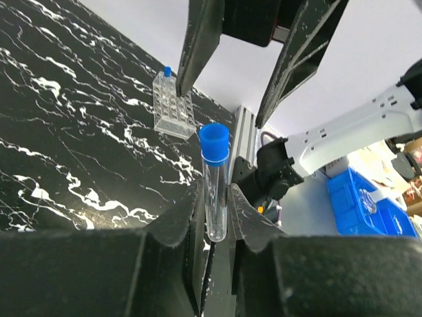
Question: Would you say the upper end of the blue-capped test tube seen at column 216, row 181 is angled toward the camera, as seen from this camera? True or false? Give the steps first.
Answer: Ends: upper column 215, row 123; lower column 217, row 241
Axis, lower to upper (right, down, forward): x=-0.03, y=-0.75, z=-0.66
Result: true

